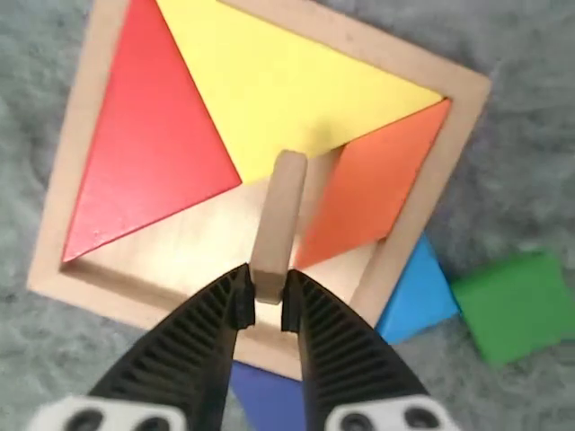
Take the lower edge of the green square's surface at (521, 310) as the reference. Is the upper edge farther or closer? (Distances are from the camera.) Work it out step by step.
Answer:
Normal (right, down, forward): (0.02, 0.22, -0.98)
Result: Closer.
